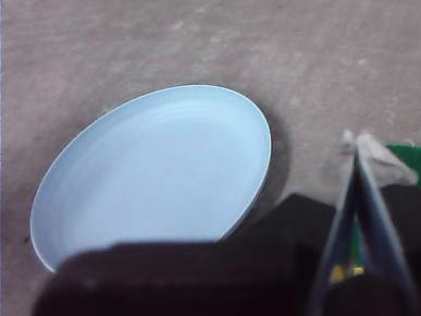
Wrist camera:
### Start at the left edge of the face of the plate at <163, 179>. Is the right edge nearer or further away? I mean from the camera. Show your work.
Normal (right, down, forward): (-0.32, -0.59, -0.74)
Result: Nearer

